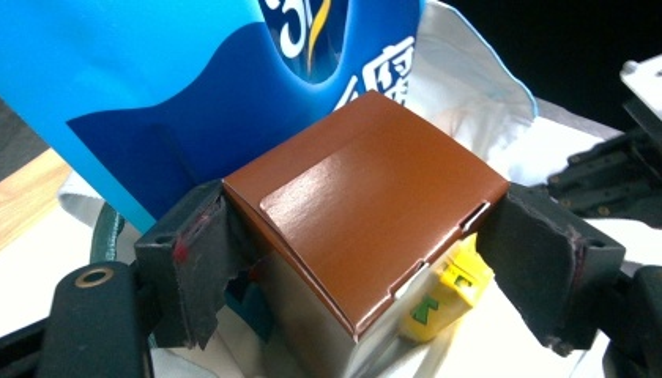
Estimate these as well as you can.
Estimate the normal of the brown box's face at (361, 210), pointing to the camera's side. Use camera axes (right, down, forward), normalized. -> x=0.05, y=-0.53, z=-0.85
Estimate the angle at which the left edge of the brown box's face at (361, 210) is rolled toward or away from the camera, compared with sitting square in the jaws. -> Toward by 2°
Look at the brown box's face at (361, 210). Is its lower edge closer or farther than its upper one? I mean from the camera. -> Closer
